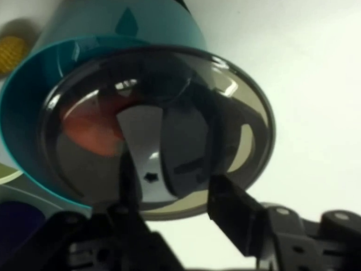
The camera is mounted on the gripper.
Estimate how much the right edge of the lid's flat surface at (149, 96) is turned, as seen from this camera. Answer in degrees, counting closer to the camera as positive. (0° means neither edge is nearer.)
-5
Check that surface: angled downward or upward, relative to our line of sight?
Down
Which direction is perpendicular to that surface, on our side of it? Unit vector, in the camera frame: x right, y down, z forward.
[0.13, 0.65, -0.75]
